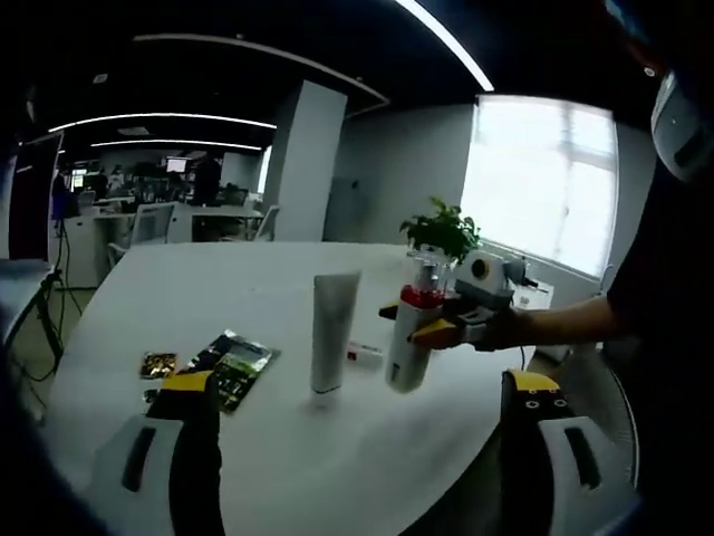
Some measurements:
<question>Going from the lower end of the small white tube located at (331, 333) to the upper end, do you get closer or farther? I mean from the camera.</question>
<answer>Closer.</answer>
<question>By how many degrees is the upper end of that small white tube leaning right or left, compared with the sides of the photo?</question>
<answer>5 deg right.</answer>
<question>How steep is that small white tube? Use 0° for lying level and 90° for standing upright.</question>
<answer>88 deg.</answer>
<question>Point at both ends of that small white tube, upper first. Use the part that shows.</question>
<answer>(337, 268) and (325, 396)</answer>
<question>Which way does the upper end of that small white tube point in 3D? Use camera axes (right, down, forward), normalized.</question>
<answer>(0.13, -0.96, -0.24)</answer>
